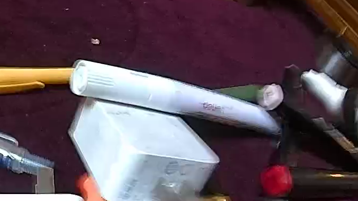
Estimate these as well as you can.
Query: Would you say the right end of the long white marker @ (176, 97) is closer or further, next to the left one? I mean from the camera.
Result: further
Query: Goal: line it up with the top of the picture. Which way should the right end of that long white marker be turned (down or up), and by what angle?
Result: turn it 13° up
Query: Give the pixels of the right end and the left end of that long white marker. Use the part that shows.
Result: (280, 124) and (69, 77)
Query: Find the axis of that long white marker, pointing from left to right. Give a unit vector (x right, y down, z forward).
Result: [0.73, 0.14, 0.67]
